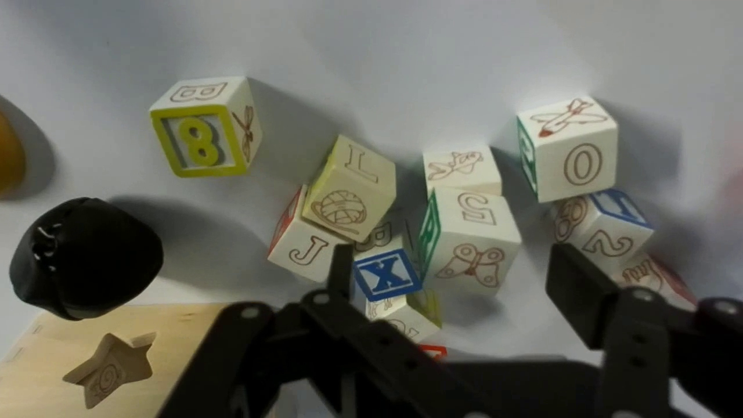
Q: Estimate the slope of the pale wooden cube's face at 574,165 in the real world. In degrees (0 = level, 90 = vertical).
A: 2 degrees
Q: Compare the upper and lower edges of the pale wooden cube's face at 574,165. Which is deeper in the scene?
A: Lower
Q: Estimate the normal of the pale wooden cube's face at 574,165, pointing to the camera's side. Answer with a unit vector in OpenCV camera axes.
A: [-0.02, 0.57, -0.82]
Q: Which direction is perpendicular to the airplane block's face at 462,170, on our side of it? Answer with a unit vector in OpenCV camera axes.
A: [-0.16, -0.80, -0.58]
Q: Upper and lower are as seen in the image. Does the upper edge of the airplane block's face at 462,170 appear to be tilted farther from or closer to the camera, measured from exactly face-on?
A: Farther
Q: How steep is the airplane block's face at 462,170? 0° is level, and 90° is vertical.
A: 90 degrees
